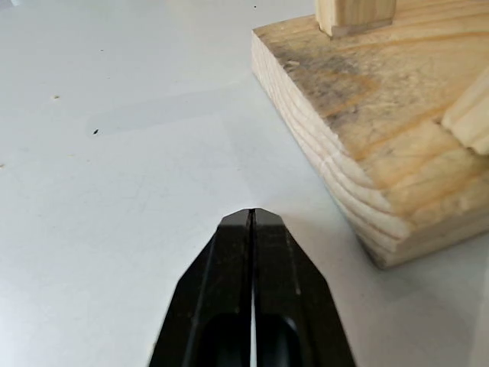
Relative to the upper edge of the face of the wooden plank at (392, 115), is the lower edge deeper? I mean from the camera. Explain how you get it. Normal (right, down, forward): x=-0.12, y=-0.60, z=-0.79
Result: No
